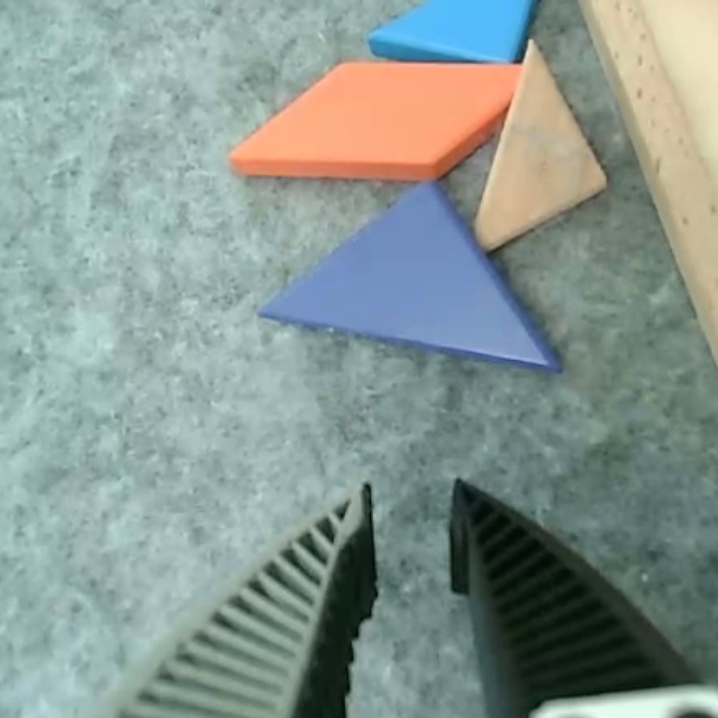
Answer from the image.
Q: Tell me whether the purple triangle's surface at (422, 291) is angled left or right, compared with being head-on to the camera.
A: Left.
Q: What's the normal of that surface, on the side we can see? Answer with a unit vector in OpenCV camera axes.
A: (-0.33, -0.07, -0.94)
